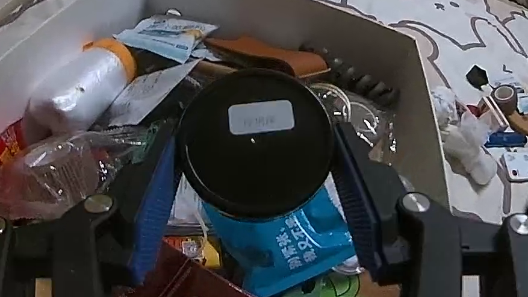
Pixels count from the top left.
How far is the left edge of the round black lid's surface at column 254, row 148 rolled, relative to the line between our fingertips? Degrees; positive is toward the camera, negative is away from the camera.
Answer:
-1
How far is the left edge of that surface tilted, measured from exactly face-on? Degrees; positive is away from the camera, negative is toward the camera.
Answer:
0
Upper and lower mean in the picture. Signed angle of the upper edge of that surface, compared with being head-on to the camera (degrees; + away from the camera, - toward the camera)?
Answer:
14
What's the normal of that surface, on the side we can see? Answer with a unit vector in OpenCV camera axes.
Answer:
[0.02, -0.25, -0.97]
